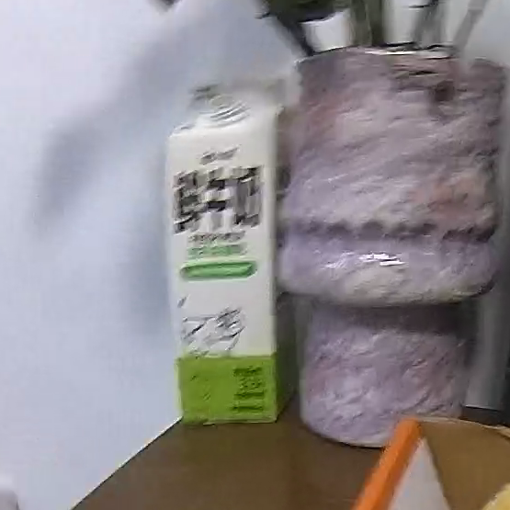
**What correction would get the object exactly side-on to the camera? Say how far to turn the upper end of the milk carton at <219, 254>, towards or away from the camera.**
Turn it 8° away from the camera.

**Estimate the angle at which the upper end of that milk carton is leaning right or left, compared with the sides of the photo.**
1° left.

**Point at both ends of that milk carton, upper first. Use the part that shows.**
<222, 84> and <230, 427>

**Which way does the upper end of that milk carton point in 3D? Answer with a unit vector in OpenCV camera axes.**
(-0.05, -0.99, -0.13)

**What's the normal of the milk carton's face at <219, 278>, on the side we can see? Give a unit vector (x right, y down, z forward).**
(-0.30, 0.15, -0.94)

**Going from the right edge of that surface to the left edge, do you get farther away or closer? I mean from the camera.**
Farther away.

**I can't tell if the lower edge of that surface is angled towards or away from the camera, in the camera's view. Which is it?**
Away.

